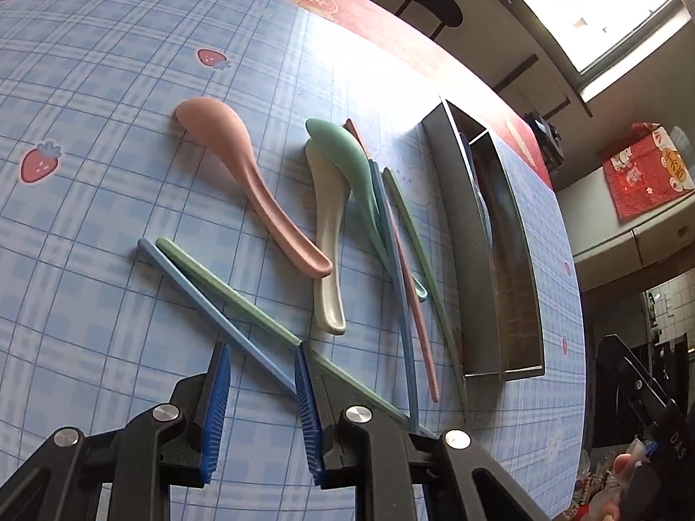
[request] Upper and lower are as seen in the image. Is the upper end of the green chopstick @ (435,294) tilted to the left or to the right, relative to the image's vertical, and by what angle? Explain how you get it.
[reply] Ends: upper (384,168); lower (470,425)
Result: Left by 19 degrees
